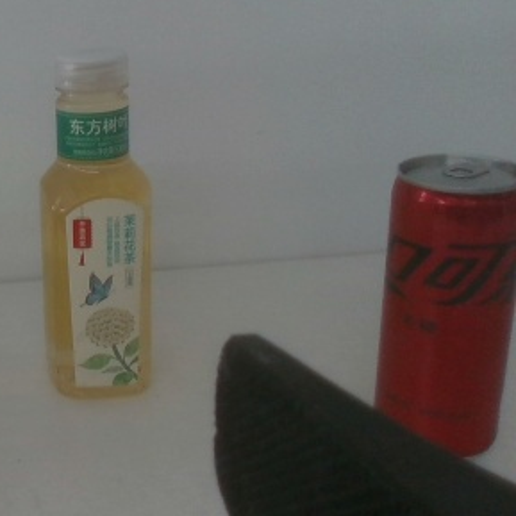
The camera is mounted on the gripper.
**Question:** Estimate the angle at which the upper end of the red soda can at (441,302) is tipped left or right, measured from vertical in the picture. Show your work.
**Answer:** Ends: upper (443,156); lower (439,452)
Result: 1 deg right

